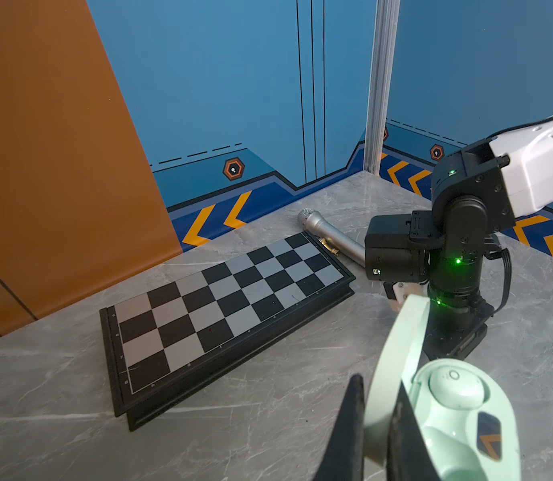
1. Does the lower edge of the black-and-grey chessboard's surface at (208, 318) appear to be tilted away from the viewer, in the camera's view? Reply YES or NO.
NO
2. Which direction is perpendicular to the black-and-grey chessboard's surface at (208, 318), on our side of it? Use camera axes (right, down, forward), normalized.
x=-0.10, y=-0.78, z=-0.61
